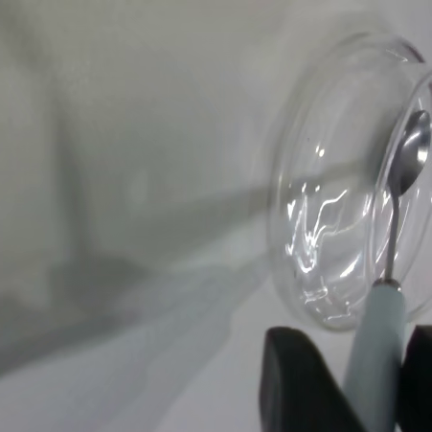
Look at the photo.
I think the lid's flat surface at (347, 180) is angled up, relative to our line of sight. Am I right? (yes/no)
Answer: no
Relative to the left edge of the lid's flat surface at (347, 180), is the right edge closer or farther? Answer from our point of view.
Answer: farther
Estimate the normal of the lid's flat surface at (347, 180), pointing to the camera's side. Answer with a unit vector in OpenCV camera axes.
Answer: (0.76, 0.18, -0.63)
